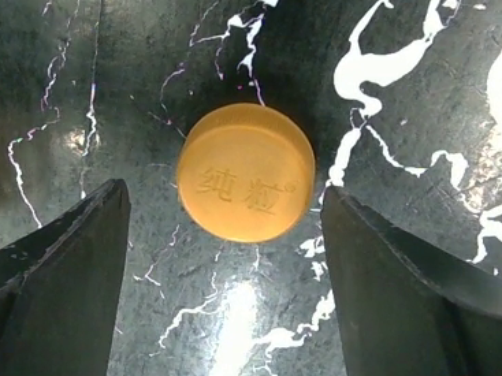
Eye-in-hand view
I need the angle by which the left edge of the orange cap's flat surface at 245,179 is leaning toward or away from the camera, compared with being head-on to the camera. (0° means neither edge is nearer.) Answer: Away by 7 degrees
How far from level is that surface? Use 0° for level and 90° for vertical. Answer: 6 degrees
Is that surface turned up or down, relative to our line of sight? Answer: Down
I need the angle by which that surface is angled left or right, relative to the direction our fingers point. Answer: Left by 10 degrees
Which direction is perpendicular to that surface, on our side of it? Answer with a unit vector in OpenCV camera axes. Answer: [-0.11, 0.41, -0.91]
